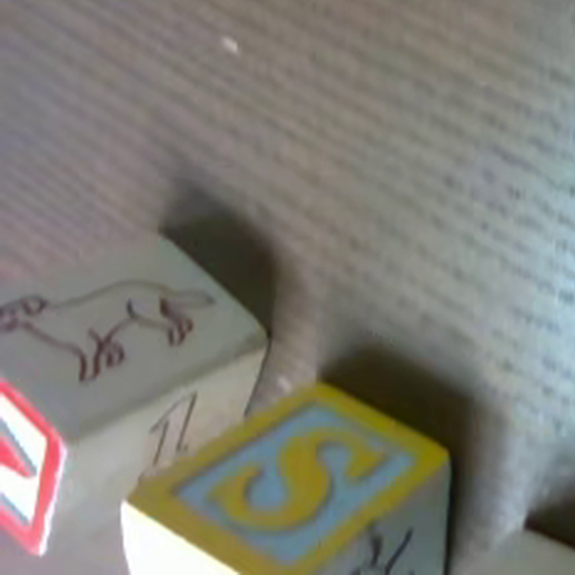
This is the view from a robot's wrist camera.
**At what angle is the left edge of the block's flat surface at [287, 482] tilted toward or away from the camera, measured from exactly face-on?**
toward by 3 deg

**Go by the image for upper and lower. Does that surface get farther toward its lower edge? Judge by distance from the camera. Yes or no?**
no

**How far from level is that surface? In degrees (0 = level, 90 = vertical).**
89 deg

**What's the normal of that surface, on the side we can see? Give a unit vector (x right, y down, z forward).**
[0.07, -0.78, -0.62]

